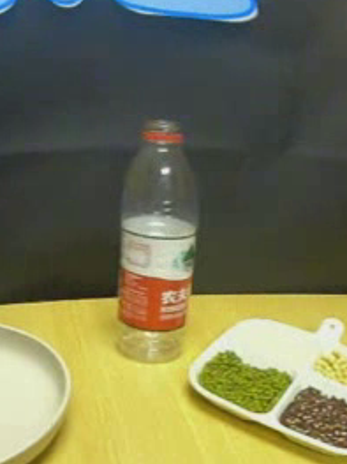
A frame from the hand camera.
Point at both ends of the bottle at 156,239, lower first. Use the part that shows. 146,360 and 160,120
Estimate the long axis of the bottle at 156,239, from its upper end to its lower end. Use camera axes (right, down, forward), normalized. [-0.08, 0.99, 0.12]
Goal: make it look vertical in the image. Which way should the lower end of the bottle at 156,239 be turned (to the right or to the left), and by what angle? turn it 3 degrees right
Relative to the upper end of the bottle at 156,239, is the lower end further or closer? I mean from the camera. further
